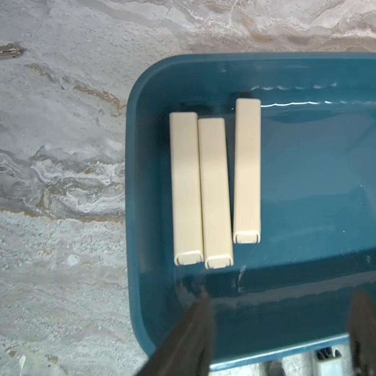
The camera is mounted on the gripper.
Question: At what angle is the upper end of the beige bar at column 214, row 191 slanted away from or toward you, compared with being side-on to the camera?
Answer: 4° away from me.

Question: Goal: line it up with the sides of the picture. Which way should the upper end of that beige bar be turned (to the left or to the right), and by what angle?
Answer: Turn it 4° to the right.

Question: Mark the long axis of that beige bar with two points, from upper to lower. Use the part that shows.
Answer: column 209, row 118 and column 220, row 267

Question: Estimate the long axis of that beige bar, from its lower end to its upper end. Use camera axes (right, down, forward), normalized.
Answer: [-0.07, -0.99, 0.09]

